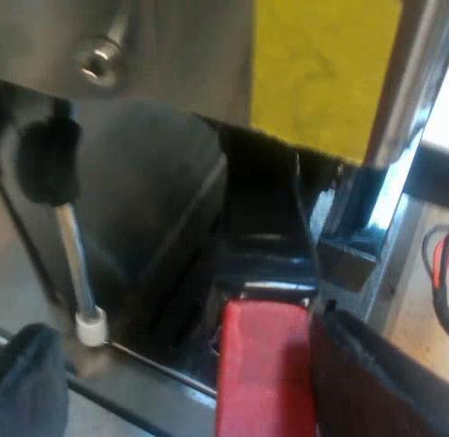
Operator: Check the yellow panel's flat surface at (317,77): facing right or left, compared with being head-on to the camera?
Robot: Left.
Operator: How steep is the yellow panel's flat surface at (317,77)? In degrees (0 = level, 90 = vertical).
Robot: 85°.
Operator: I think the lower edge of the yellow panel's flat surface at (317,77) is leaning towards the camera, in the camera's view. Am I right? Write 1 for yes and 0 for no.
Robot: 0
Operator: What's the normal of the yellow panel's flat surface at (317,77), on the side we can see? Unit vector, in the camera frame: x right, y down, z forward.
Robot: x=-0.43, y=0.64, z=-0.63
